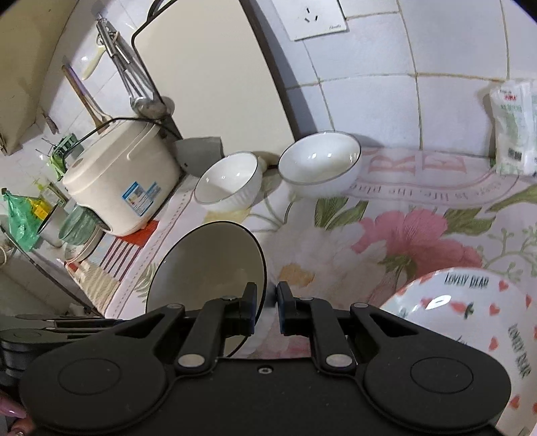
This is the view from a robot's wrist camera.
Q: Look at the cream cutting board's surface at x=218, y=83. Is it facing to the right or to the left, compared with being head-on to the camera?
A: left
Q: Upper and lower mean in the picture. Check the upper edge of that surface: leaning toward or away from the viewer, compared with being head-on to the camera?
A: toward
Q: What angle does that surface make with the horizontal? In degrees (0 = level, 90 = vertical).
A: 82°
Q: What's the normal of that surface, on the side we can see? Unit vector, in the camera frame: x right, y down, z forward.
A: [-0.46, 0.67, -0.58]
